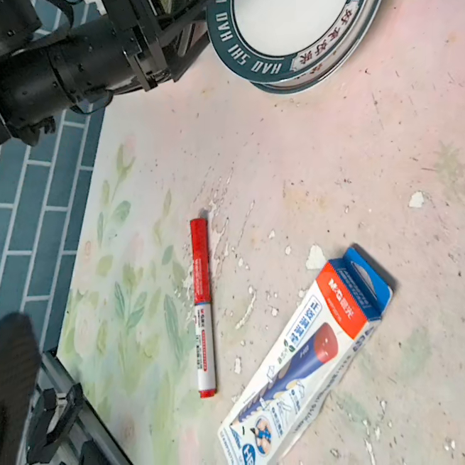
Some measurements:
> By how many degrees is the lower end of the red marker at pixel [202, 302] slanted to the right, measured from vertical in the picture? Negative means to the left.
2
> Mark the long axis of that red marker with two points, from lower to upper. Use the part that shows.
[206, 398] and [199, 218]
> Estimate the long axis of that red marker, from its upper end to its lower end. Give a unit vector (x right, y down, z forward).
x=0.09, y=0.98, z=-0.18
